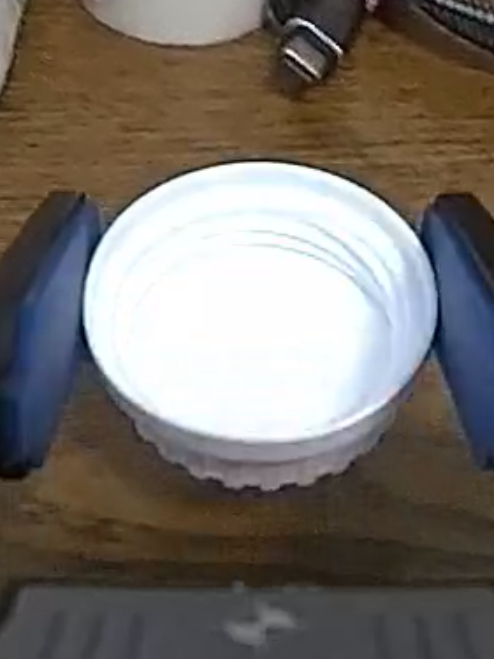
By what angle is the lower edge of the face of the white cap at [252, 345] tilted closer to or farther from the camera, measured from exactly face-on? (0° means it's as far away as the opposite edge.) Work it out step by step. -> Normal (right, down, forward): [0.06, -0.48, -0.88]
Result: 28° closer
